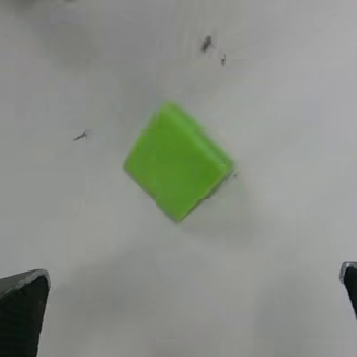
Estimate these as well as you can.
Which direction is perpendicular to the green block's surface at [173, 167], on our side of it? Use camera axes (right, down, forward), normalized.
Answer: (-0.44, 0.22, -0.87)
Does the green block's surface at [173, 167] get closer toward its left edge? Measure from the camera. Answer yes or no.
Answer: No
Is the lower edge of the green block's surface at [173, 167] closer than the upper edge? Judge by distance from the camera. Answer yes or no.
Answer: No
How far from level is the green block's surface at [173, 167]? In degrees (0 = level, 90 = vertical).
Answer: 49°
